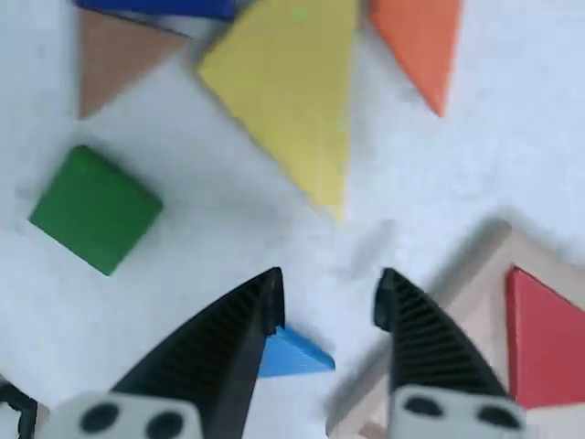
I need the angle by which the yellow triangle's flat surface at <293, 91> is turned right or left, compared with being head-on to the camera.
Left by 3°.
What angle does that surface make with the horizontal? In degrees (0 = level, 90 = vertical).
1°.
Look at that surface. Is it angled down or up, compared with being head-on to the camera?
Down.
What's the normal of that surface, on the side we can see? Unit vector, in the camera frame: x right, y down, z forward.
(-0.05, 0.46, -0.89)
